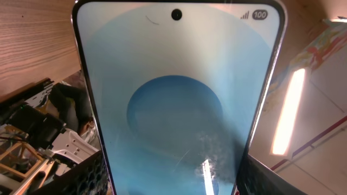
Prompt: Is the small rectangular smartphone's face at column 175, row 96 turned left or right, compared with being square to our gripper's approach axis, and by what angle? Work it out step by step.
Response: Normal (right, down, forward): x=-0.04, y=0.42, z=-0.91
Fingers: x=0.01, y=-0.44, z=0.90
Result: 2 deg left

